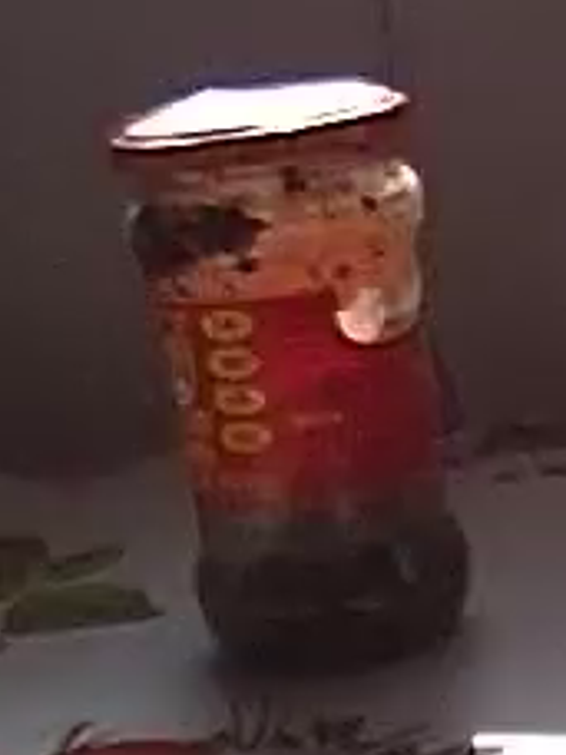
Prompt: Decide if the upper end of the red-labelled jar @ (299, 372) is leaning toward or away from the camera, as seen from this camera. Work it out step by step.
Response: Ends: upper (237, 83); lower (360, 665)
Axis, lower to upper (right, down, forward): (-0.20, -0.95, -0.25)
Result: toward

